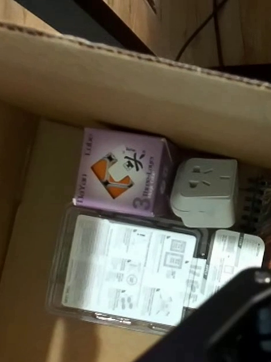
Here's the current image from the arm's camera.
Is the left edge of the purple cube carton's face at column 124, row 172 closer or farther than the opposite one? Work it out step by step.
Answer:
Normal (right, down, forward): (-0.32, -0.05, -0.95)
Result: Farther
